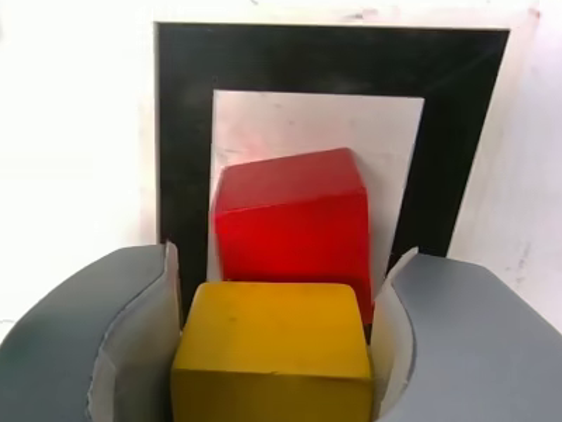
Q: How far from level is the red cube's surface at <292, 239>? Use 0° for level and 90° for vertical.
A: 5 deg.
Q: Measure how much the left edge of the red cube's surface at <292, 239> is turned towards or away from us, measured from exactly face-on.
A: Towards by 3 deg.
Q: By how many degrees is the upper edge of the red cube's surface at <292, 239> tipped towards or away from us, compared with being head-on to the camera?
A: Towards by 20 deg.
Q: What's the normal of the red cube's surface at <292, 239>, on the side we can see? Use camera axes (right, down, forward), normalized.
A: x=0.03, y=0.29, z=-0.96
